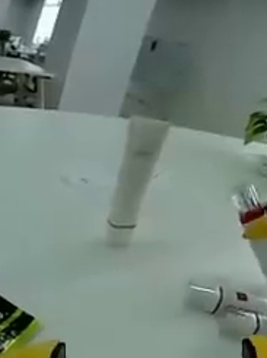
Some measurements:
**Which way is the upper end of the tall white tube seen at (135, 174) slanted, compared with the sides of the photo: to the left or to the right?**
right

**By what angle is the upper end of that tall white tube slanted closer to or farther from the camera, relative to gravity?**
farther by 2°

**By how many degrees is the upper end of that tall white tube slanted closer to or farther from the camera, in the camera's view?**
closer by 19°

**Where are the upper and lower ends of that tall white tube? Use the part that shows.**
(152, 118) and (118, 230)

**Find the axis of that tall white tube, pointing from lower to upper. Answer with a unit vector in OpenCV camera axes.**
x=0.28, y=-0.90, z=-0.33

